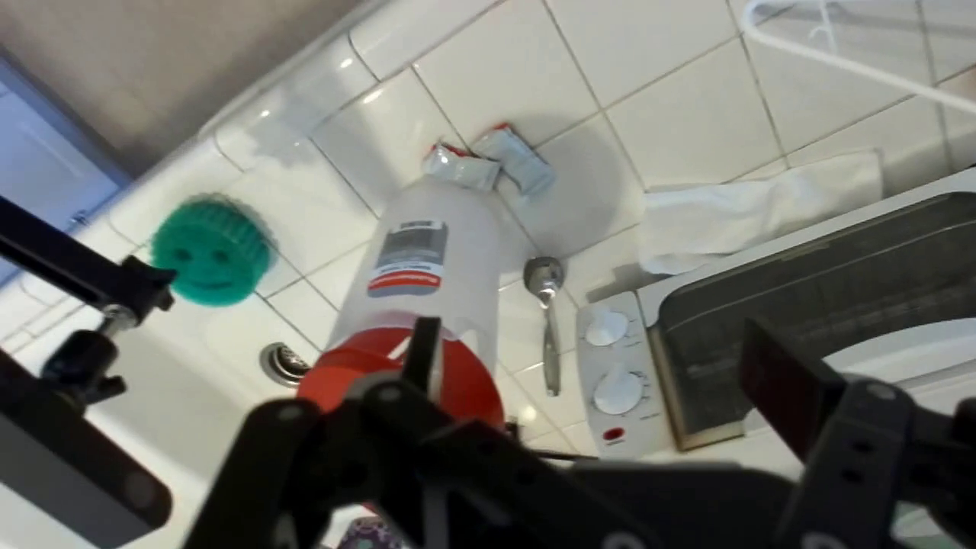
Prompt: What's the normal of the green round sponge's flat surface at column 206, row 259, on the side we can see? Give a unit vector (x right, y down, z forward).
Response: [0.01, 0.55, -0.84]

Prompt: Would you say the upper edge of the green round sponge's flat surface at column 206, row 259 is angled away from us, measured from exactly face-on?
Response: no

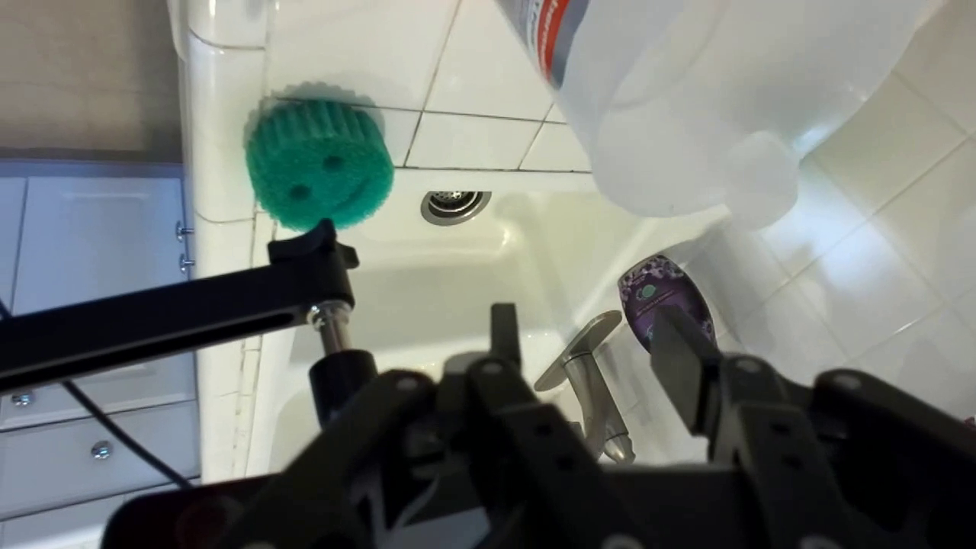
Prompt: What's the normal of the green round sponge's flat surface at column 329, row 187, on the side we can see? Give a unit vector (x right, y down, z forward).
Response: [0.38, 0.76, -0.53]

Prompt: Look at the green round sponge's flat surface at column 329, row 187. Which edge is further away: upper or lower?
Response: lower

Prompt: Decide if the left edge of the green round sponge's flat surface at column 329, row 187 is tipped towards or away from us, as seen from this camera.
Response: towards

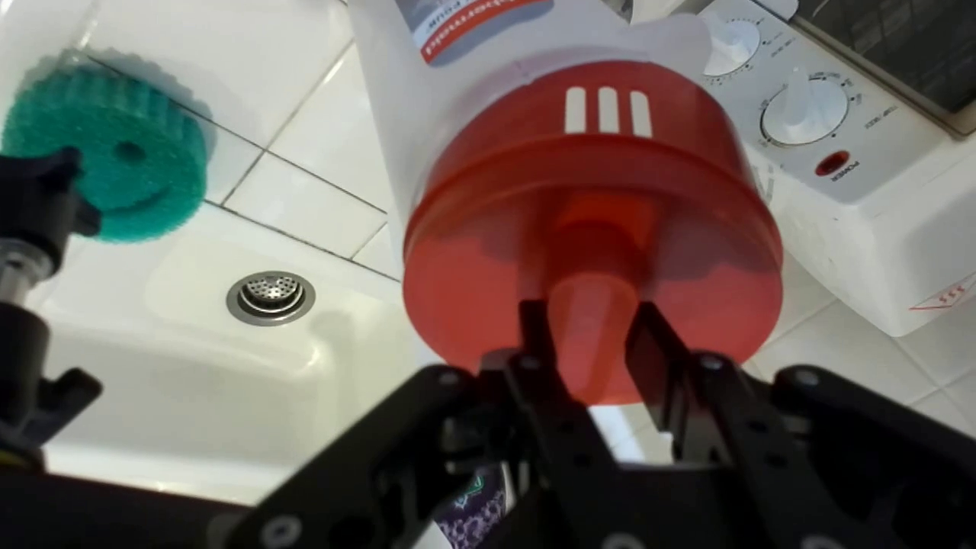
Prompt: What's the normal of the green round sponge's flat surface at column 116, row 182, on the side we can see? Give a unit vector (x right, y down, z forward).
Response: [0.35, 0.67, -0.65]

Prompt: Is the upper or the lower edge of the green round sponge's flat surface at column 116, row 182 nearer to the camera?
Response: upper

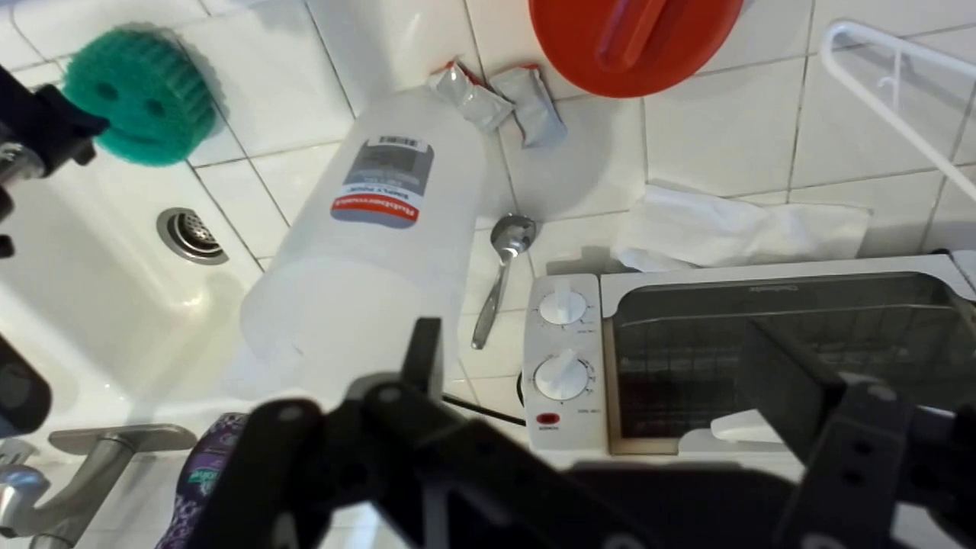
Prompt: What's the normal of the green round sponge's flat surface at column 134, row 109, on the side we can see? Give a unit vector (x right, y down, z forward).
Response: [-0.02, 0.66, -0.75]

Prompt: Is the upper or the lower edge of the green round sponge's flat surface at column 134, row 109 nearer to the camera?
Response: upper

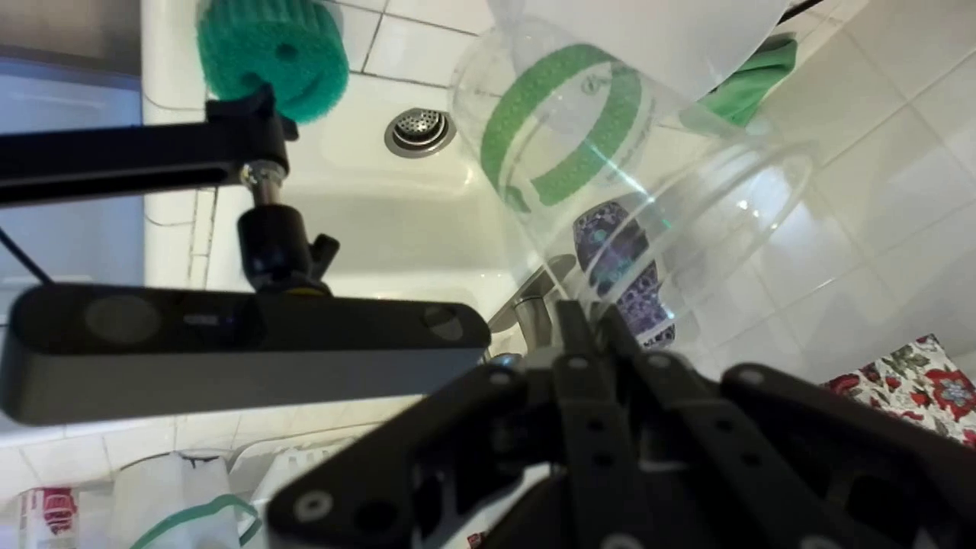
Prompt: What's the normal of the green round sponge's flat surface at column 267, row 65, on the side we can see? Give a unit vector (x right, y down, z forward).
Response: [0.33, 0.82, -0.46]

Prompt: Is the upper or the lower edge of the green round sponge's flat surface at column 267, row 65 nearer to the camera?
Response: upper

